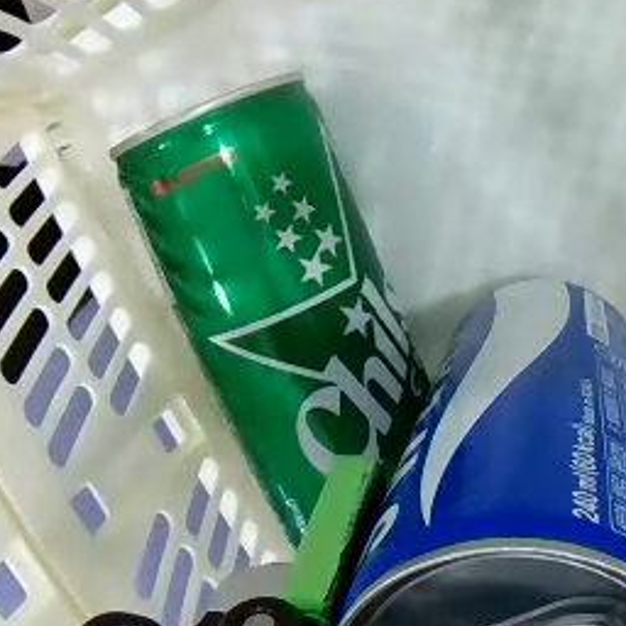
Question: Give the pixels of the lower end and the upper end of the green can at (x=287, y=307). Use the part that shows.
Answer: (x=368, y=512) and (x=216, y=97)

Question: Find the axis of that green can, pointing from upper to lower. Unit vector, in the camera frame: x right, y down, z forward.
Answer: x=0.34, y=0.92, z=0.19

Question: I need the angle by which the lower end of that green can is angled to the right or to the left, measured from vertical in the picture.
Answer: right by 20 degrees

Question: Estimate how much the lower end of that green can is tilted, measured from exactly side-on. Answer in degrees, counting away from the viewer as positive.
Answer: 11

